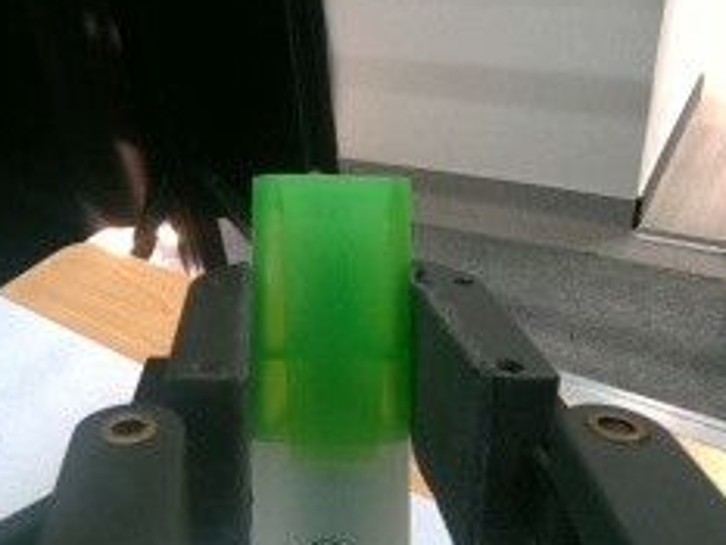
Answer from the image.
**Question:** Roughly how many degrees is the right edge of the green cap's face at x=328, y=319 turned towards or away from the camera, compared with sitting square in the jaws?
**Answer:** 0°

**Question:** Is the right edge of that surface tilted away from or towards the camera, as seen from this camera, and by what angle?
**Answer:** 5° away

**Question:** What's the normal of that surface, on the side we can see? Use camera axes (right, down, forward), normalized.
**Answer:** x=0.14, y=-0.06, z=-0.99

